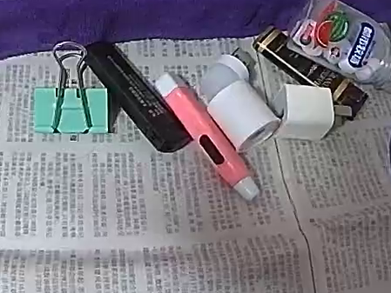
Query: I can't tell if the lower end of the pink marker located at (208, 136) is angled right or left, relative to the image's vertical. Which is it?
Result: Right
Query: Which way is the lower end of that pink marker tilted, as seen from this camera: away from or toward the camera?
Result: Toward
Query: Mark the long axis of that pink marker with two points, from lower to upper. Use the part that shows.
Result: (254, 198) and (163, 73)
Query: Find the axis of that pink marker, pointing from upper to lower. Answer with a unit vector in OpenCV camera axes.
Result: x=0.56, y=0.80, z=-0.21
